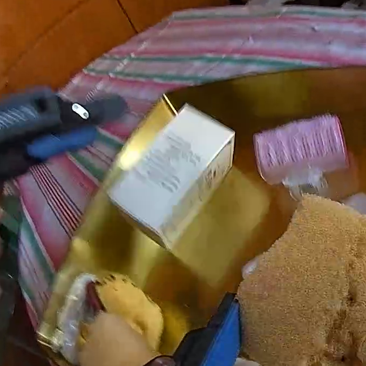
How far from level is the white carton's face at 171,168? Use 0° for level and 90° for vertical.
25 degrees
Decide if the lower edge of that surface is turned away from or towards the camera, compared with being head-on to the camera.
Towards the camera
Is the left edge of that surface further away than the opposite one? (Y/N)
Y
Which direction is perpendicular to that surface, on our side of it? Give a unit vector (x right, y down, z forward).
x=-0.25, y=-0.42, z=-0.88
